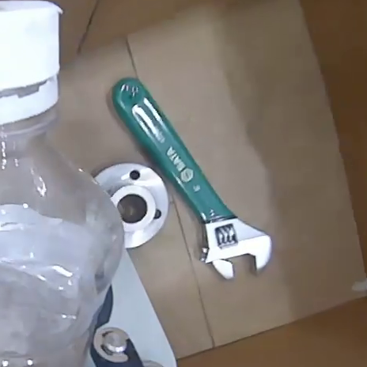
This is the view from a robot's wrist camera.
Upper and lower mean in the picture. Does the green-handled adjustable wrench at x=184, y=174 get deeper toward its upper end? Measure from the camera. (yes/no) no
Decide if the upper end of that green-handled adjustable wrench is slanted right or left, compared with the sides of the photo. left
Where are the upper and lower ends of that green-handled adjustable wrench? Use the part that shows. x=117, y=82 and x=253, y=273
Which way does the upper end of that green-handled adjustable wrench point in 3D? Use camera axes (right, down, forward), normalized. (-0.55, -0.81, -0.23)
